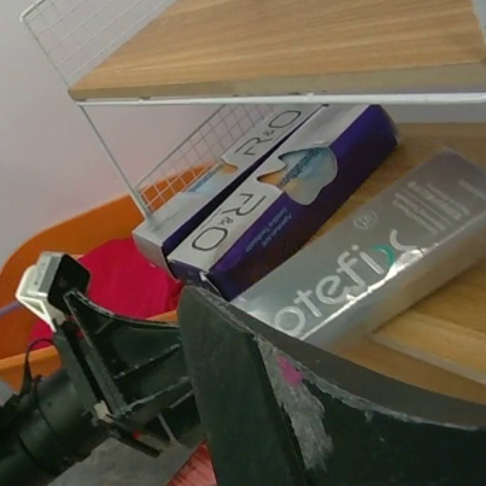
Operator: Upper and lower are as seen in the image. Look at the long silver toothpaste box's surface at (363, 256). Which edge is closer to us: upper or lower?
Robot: The lower edge.
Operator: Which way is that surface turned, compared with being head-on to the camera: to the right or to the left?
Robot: To the left.
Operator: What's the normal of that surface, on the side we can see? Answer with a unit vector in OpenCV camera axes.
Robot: [-0.41, -0.72, -0.56]
